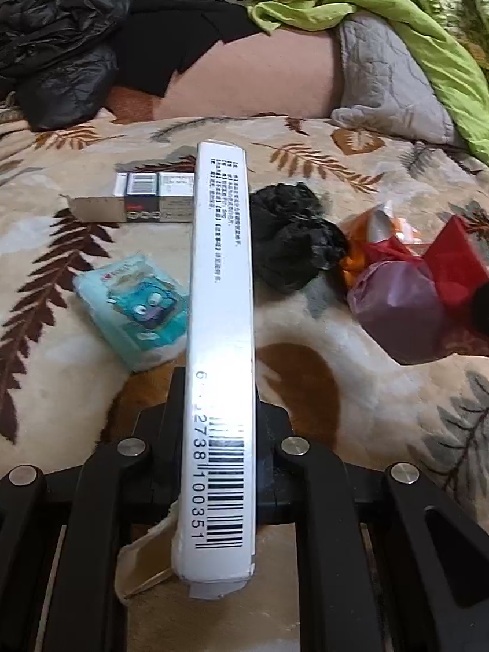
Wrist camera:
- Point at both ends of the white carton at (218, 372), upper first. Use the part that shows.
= (221, 141) and (213, 598)
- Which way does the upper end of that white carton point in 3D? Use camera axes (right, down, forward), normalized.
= [-0.02, -0.94, 0.35]
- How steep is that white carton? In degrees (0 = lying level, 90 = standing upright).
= 21°
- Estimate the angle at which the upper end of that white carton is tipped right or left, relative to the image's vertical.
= Right by 1°
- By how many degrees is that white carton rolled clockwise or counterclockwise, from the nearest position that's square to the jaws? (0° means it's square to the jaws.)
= Clockwise by 2°
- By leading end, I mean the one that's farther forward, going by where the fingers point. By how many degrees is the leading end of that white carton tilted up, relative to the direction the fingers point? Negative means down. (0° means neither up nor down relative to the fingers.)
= 48
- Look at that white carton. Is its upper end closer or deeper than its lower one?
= Deeper
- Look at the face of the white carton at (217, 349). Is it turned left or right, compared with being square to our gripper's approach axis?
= Right
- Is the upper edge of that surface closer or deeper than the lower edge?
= Deeper
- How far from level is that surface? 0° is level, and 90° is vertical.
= 24°
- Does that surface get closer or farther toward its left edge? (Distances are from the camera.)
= Closer
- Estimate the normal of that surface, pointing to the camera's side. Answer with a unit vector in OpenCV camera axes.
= [0.34, -0.33, -0.88]
